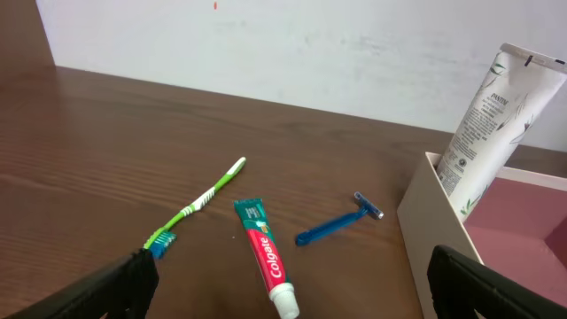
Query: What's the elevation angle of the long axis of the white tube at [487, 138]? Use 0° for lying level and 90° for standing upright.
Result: 81 deg.
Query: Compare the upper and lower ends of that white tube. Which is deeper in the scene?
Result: The lower end.
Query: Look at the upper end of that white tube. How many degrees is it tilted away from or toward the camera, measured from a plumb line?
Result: 9 deg away from the camera.
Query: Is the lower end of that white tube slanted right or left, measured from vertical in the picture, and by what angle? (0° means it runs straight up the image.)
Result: 31 deg left.
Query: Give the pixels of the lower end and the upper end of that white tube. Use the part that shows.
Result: [443, 211] and [540, 50]
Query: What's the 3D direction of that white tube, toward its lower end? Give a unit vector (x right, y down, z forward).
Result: x=-0.22, y=0.87, z=0.44
